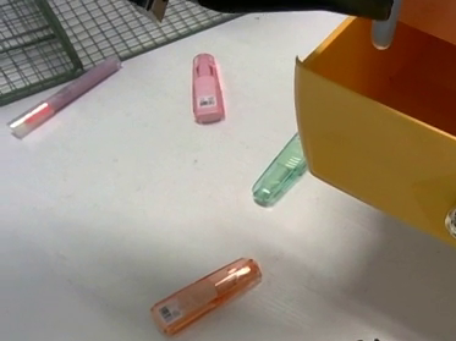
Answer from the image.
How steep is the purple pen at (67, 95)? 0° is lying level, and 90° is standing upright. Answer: 1°
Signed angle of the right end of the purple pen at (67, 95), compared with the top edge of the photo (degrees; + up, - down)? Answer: 34
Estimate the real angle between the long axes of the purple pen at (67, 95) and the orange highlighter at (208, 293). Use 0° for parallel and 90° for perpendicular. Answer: 15°
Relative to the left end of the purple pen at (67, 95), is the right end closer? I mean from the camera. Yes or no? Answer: no
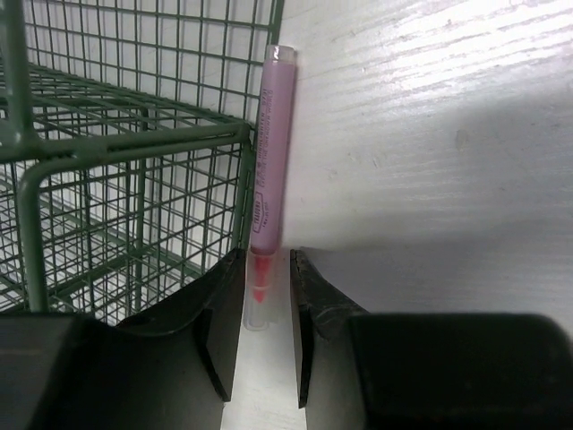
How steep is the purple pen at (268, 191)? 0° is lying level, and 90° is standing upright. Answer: 1°
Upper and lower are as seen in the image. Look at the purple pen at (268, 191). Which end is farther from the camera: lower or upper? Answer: the lower end
